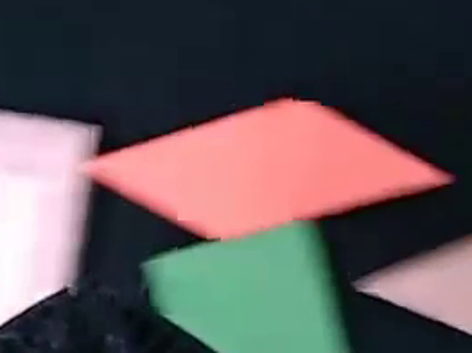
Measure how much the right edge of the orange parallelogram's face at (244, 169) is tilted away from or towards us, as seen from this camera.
away by 2°

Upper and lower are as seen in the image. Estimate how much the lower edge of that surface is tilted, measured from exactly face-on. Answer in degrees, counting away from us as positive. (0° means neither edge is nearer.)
3

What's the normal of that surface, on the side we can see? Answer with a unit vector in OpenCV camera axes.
[0.03, 0.06, -1.00]

